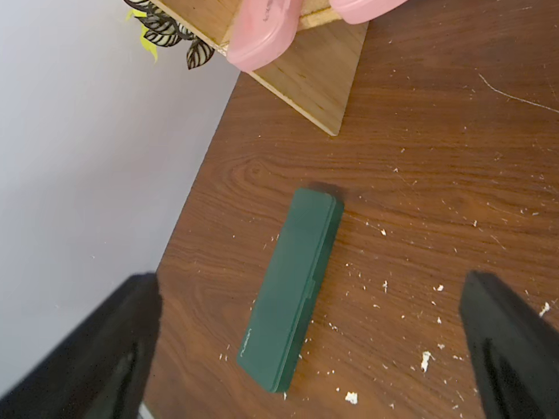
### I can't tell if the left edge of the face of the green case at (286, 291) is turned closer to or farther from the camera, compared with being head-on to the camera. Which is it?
Farther.

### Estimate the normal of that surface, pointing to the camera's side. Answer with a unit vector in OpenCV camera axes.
x=-0.70, y=-0.35, z=-0.62

